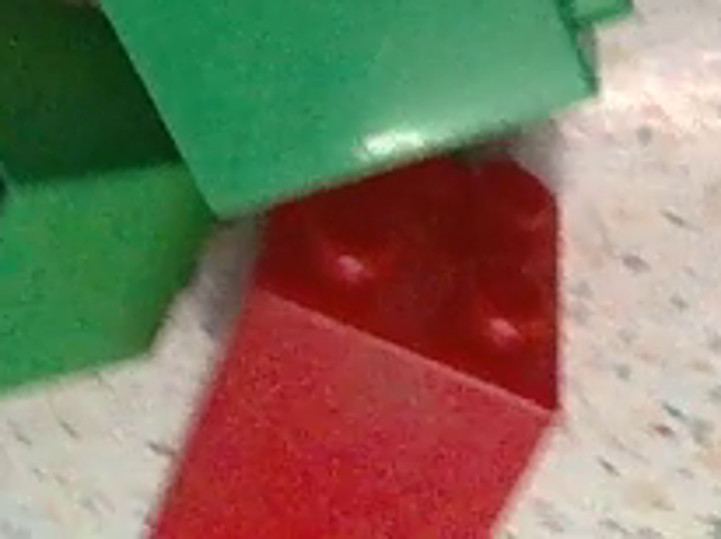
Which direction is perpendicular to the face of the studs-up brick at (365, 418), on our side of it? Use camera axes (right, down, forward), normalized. (-0.15, 0.64, -0.75)
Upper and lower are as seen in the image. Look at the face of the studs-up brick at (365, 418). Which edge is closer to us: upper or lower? upper
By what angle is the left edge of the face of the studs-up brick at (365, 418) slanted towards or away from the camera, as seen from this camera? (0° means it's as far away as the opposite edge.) away by 12 deg
